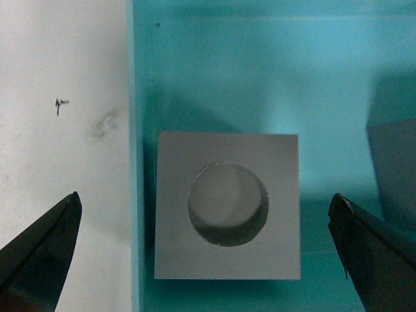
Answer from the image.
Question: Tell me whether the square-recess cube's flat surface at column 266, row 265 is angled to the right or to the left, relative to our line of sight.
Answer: right

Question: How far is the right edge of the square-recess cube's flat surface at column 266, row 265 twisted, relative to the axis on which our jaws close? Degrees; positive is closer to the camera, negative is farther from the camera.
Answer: -1

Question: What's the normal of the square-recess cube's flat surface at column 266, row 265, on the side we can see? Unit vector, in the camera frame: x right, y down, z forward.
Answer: x=0.15, y=-0.05, z=-0.99

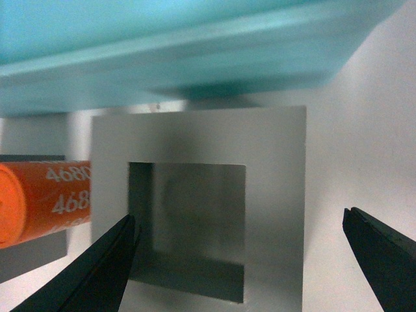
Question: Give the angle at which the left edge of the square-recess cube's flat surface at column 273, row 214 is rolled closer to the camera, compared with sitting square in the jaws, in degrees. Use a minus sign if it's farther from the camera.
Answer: -19

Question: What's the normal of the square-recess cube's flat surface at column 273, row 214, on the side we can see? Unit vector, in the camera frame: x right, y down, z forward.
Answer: x=-0.32, y=-0.06, z=-0.95

